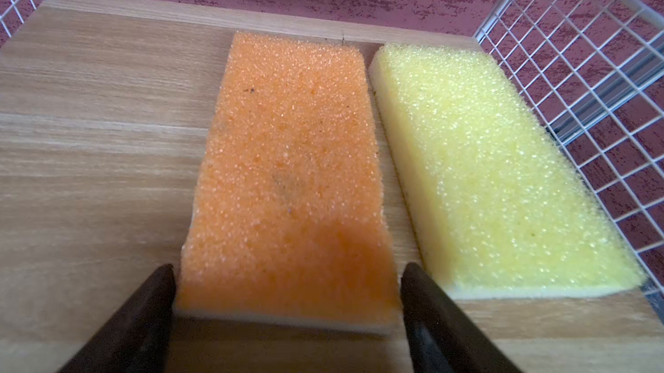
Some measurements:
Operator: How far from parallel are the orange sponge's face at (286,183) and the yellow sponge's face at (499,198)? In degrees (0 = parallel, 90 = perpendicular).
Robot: 4°.
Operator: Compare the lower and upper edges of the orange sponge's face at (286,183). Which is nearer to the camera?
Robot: Lower.
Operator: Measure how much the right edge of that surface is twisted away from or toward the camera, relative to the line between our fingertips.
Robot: 6° away.
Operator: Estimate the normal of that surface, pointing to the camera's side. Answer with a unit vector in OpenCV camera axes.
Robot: [0.23, -0.46, -0.85]
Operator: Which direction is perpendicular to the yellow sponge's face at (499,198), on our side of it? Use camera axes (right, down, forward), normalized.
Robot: [0.18, -0.42, -0.89]
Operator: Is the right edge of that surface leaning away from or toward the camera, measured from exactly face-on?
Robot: Away.
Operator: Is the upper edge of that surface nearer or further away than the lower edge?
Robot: Further away.
